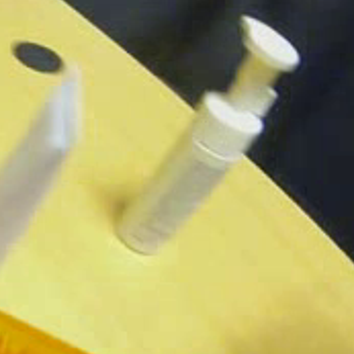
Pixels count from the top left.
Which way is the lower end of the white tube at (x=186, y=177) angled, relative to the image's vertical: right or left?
left
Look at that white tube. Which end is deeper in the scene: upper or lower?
lower
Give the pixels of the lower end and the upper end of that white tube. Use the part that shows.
(x=127, y=246) and (x=239, y=105)
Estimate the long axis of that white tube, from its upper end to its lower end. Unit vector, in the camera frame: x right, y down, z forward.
(-0.51, 0.69, 0.51)
